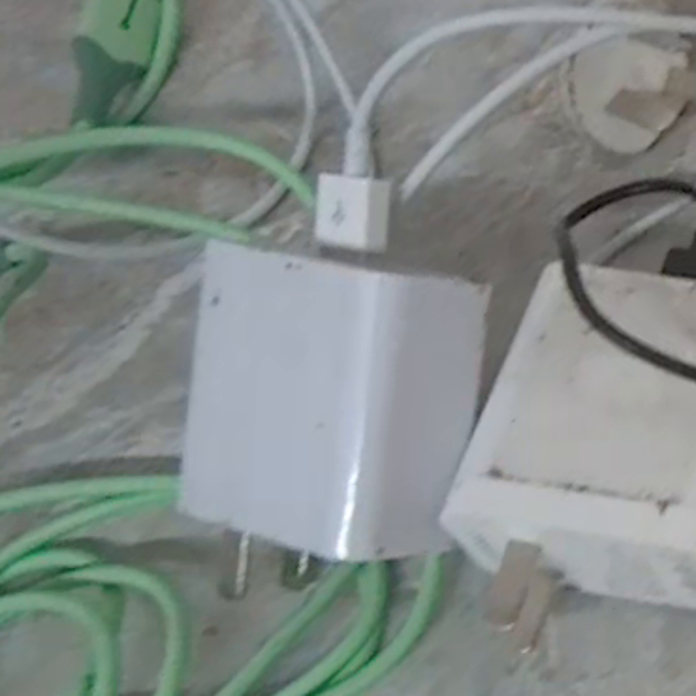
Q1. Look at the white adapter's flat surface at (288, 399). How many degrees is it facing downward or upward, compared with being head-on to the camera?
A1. 2 deg downward.

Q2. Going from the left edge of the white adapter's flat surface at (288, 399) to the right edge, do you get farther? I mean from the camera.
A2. No.

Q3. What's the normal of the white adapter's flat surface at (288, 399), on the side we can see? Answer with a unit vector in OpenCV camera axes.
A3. (-0.72, -0.01, -0.70)

